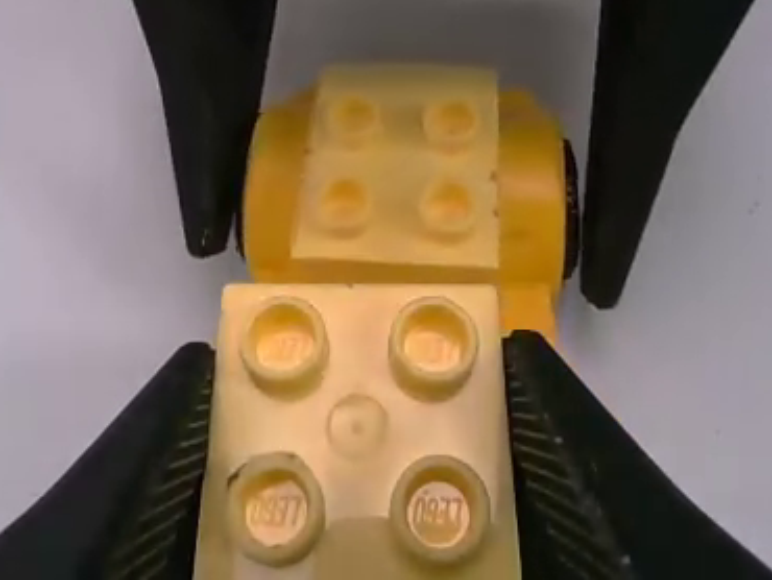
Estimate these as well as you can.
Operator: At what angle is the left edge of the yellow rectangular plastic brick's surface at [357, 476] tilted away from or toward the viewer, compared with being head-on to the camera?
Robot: Away by 3 degrees.
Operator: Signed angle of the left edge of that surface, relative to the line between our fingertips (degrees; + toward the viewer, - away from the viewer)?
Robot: -3
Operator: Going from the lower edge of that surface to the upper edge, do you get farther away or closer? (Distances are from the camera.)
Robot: Farther away.
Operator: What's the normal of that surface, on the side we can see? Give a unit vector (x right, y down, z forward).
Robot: x=-0.02, y=-0.39, z=-0.92
